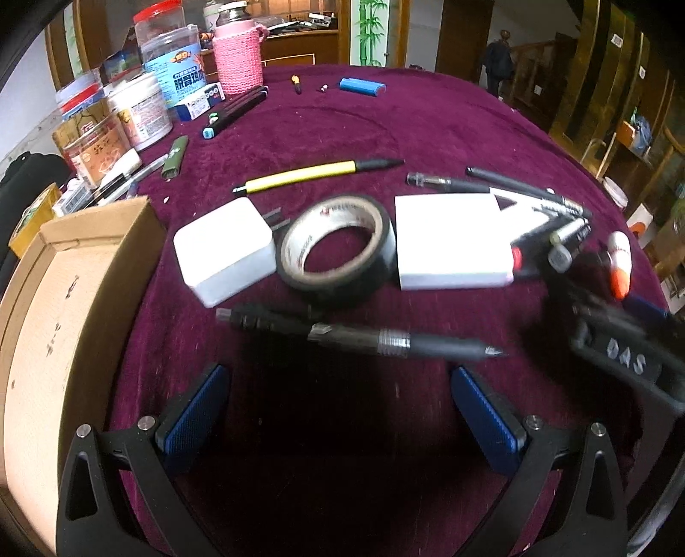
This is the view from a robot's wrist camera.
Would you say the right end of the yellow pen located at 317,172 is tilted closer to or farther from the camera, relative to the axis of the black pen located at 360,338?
farther
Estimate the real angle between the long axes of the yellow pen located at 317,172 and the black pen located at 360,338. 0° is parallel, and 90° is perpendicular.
29 degrees
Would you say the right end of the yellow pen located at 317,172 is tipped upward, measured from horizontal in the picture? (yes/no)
yes
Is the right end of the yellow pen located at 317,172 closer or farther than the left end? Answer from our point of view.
farther
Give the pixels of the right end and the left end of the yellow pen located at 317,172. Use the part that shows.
404,161 and 233,192
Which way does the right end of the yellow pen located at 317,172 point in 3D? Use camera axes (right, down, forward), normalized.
[0.95, -0.25, 0.19]
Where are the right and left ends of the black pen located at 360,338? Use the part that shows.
506,355 and 215,311
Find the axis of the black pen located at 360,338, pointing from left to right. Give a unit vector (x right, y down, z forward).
[0.98, 0.14, -0.12]
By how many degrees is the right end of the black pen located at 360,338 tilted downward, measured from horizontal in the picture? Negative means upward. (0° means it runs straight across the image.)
9
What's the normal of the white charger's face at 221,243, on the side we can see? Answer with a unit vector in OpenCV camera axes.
[0.03, -0.54, -0.84]
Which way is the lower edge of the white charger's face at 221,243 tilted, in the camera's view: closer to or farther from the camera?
closer
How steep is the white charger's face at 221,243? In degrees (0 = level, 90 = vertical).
2 degrees
